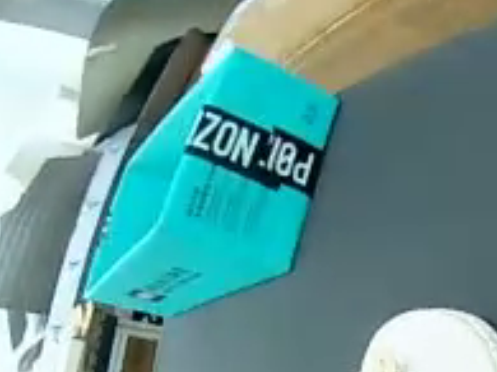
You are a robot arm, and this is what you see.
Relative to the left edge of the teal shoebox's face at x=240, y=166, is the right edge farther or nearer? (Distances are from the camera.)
Farther
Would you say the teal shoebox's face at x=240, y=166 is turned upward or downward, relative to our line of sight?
Upward
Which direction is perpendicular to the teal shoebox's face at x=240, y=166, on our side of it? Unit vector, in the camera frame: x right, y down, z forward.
(0.48, -0.29, -0.83)
